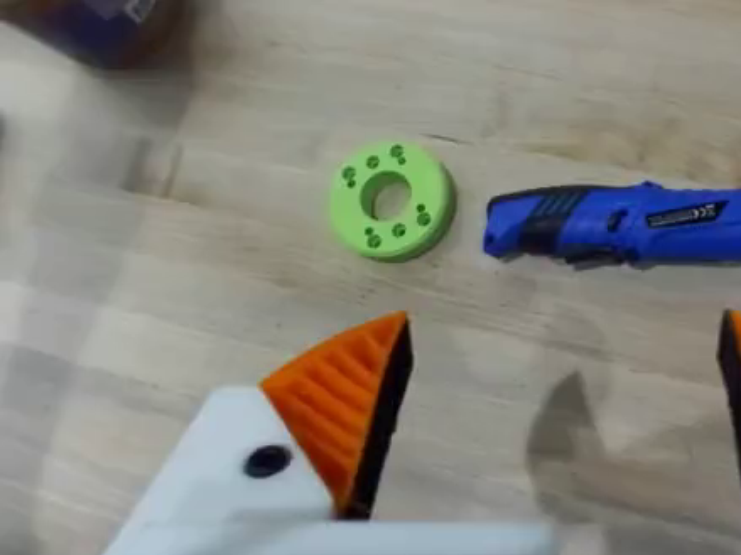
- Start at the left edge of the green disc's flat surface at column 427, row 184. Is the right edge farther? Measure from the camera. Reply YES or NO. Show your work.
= Normal (right, down, forward): [-0.39, -0.24, -0.89]
Result: NO
